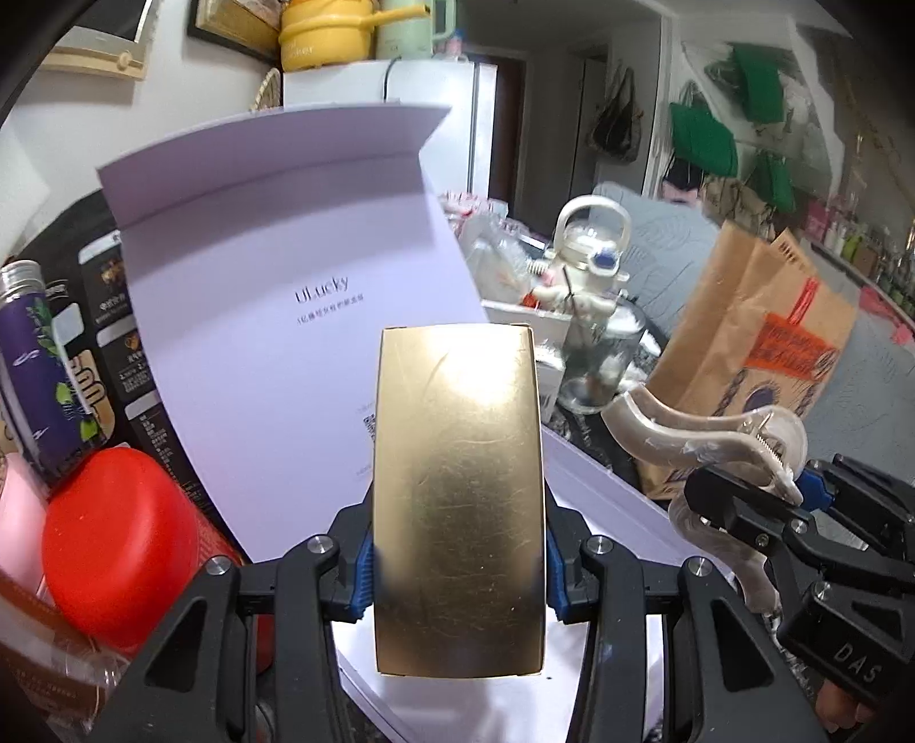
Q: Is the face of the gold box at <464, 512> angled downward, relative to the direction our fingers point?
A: no
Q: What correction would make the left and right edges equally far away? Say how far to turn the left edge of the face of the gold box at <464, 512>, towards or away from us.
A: turn it 2° away from us
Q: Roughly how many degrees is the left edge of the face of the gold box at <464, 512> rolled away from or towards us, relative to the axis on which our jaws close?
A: 0°
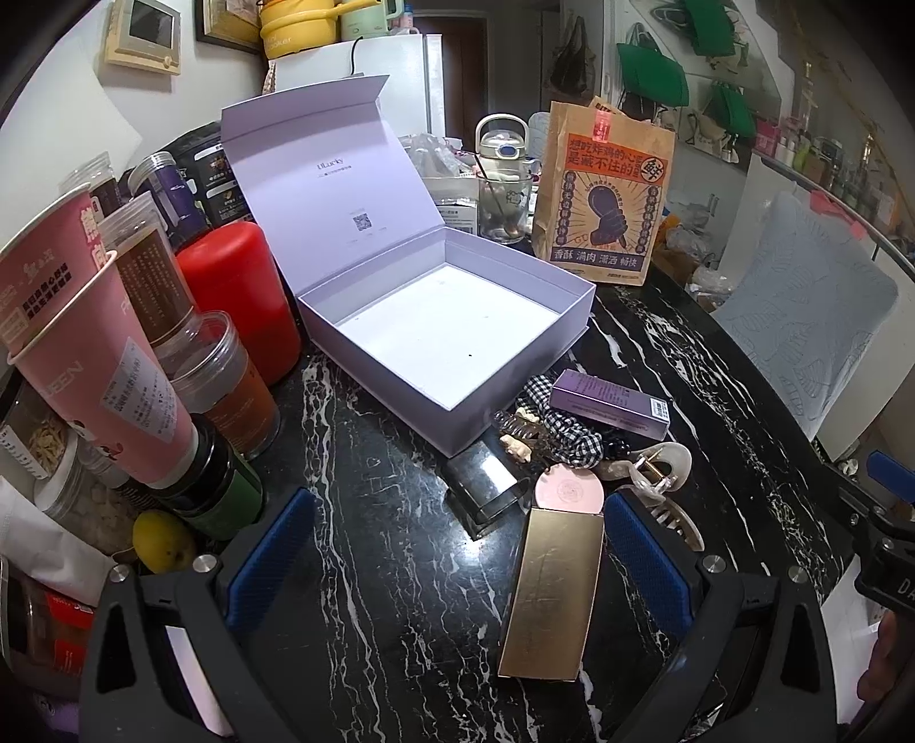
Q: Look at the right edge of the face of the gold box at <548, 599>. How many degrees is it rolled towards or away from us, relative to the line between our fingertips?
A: 5° towards
